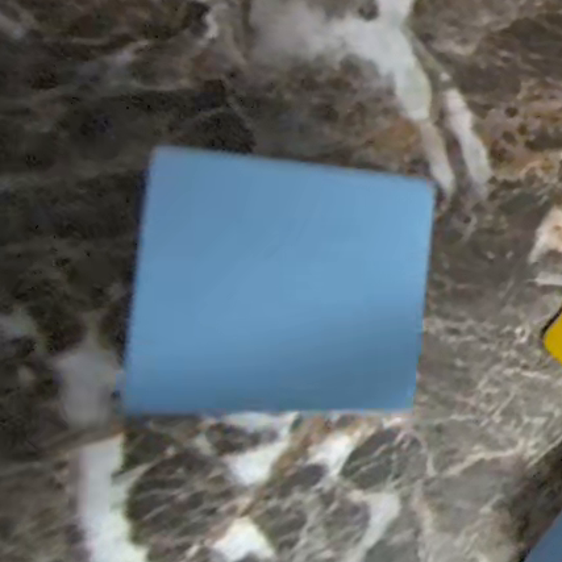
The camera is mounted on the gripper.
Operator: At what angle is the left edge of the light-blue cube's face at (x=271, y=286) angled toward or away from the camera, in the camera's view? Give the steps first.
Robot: Normal (right, down, forward): (0.00, 0.04, -1.00)
Result: 0 degrees
